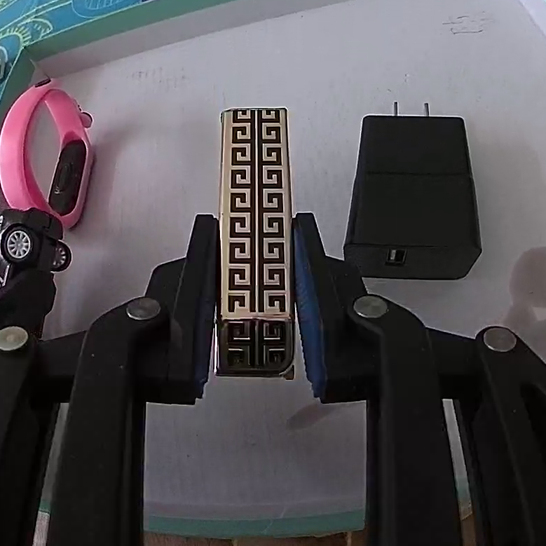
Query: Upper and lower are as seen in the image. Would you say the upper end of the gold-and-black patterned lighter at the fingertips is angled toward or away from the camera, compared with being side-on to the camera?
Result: away
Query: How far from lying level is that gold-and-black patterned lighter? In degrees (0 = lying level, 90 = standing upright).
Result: 1°
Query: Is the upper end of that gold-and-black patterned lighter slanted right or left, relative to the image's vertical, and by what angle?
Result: 1° right
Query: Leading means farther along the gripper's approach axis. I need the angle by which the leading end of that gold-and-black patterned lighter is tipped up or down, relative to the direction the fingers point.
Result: 40° up
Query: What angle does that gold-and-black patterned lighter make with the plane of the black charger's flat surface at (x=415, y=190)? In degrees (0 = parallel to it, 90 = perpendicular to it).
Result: 5°
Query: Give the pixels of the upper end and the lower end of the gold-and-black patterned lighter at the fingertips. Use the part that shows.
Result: (x=256, y=108) and (x=253, y=376)
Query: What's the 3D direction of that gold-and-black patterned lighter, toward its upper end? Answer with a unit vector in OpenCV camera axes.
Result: (-0.01, -0.97, 0.24)
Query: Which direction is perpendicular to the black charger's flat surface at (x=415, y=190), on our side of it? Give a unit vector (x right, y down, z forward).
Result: (-0.16, -0.32, -0.93)
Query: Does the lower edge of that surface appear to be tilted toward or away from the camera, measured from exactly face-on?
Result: toward
